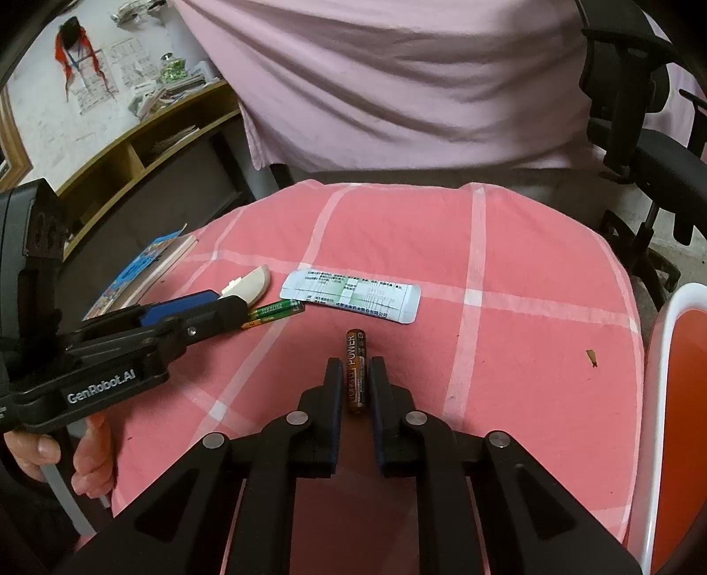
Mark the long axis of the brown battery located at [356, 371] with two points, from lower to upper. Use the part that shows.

[357, 413] and [355, 328]

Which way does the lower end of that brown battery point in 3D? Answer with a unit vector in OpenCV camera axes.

(0.01, 0.70, -0.72)

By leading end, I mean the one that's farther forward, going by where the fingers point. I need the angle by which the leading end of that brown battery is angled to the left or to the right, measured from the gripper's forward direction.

0 deg

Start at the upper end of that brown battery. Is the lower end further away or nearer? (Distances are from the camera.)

nearer

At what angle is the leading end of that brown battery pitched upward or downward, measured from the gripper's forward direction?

31 deg up

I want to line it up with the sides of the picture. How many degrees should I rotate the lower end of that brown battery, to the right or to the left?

turn it 1 deg left

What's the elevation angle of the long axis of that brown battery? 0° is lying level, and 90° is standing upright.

0 deg

